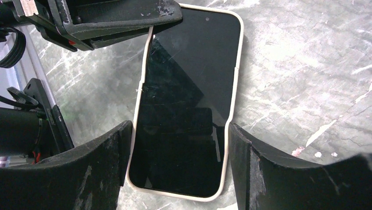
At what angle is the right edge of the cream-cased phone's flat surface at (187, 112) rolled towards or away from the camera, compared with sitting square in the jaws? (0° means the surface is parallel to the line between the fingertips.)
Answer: Towards the camera by 5 degrees
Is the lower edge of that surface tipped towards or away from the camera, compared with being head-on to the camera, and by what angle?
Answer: Towards the camera by 3 degrees
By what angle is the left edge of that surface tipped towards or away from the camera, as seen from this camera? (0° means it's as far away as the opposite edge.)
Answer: Away from the camera by 6 degrees
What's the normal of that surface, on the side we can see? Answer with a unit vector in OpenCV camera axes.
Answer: [-0.11, -0.09, -0.99]
